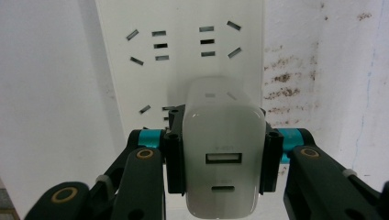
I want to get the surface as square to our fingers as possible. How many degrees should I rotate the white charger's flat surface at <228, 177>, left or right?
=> Turn it 1 deg right.
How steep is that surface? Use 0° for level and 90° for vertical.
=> 1 deg.
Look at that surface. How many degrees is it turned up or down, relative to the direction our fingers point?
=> 1 deg down.
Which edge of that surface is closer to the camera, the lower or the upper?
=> The upper edge.
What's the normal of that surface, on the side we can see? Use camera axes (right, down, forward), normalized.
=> x=-0.01, y=0.33, z=-0.95
